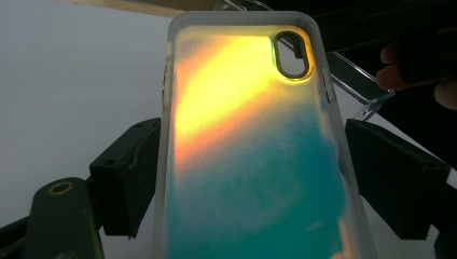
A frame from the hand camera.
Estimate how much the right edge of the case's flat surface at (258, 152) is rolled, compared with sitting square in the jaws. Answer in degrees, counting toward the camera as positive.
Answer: 0
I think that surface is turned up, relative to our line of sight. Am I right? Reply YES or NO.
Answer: YES
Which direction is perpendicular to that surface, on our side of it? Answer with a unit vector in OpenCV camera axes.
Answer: (0.01, -0.34, -0.94)
